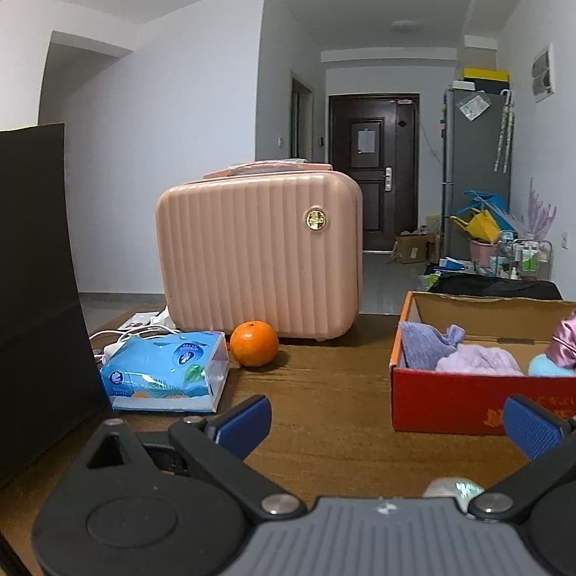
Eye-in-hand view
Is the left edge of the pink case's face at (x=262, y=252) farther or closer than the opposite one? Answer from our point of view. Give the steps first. Normal (right, down, forward): (-0.28, 0.28, -0.92)
Result: Farther.
